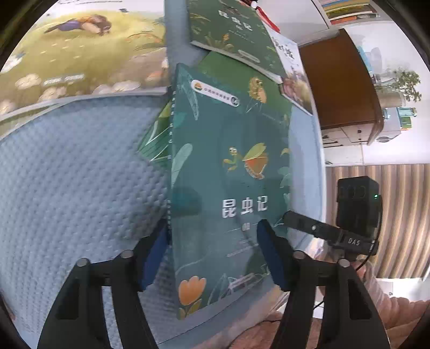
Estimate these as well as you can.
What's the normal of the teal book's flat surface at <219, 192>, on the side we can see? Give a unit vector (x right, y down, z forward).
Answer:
(0.64, -0.02, -0.77)
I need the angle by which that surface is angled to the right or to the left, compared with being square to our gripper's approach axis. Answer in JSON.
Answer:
{"direction": "right", "degrees": 39}
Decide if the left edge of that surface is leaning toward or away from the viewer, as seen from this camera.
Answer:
toward
